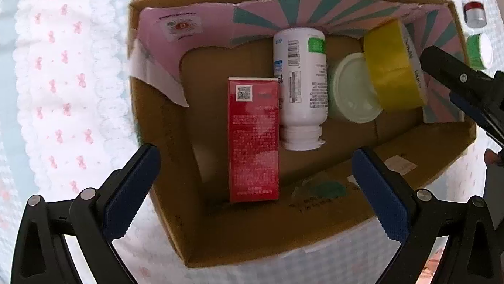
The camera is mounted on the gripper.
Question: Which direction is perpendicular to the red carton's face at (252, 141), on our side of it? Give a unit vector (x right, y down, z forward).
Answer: x=0.12, y=0.21, z=-0.97

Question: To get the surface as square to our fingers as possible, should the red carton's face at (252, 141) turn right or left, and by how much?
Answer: Turn it left by 8°

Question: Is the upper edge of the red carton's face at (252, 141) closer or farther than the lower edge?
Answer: Closer

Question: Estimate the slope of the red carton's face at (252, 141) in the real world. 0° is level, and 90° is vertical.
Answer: 3°

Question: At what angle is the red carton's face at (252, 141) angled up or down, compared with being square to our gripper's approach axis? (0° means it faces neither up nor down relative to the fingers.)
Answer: Up by 17°

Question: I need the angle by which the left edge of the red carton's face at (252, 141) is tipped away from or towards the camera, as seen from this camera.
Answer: Towards by 8°

